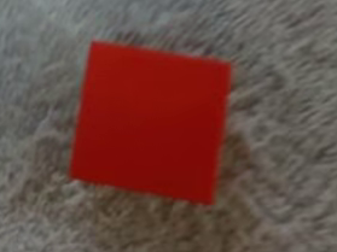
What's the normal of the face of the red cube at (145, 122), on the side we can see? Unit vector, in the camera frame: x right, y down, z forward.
x=0.01, y=-0.06, z=-1.00
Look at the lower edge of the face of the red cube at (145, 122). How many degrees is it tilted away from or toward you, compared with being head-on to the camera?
Toward by 3°.
